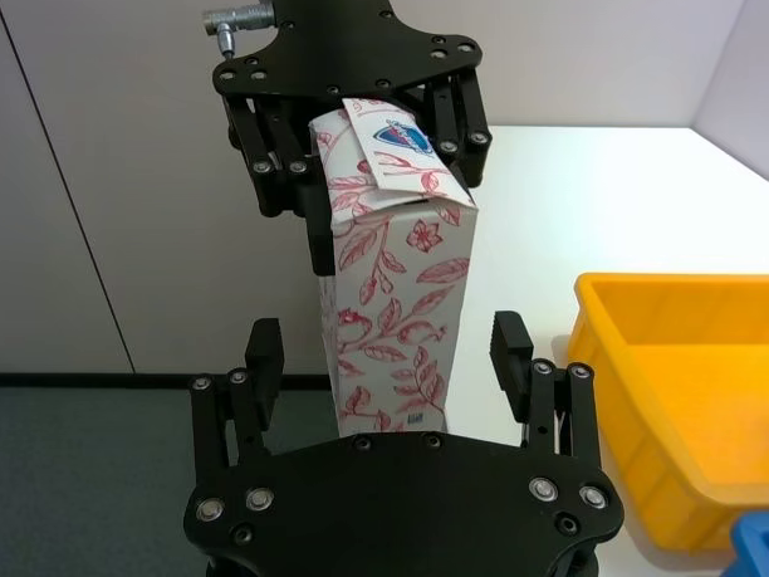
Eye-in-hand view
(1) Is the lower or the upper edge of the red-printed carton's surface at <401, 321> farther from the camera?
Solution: lower
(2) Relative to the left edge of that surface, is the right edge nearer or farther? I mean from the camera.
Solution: farther
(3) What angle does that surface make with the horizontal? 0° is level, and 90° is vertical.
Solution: 89 degrees
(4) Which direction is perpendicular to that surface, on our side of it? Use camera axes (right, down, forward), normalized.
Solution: x=0.19, y=0.62, z=-0.76
